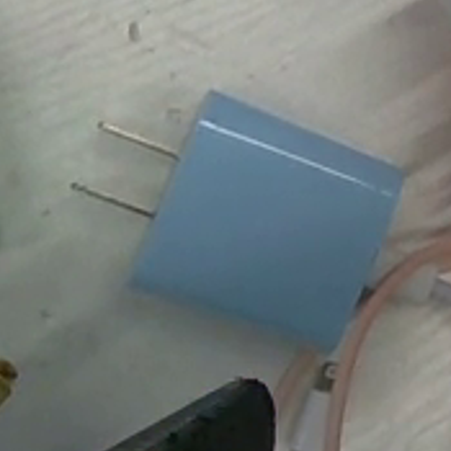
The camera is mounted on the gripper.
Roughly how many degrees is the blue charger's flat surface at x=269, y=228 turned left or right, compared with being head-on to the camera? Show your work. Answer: Normal (right, down, forward): x=0.06, y=0.09, z=-0.99
Result: right by 6°
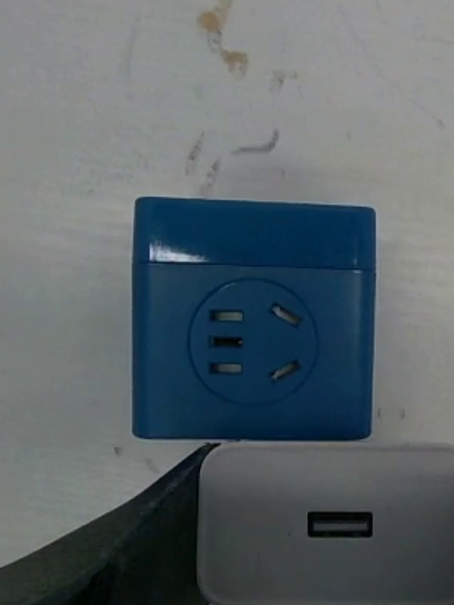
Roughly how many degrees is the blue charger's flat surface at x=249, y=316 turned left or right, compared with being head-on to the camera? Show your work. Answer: Normal (right, down, forward): x=-0.13, y=-0.01, z=-0.99
Result: left by 6°
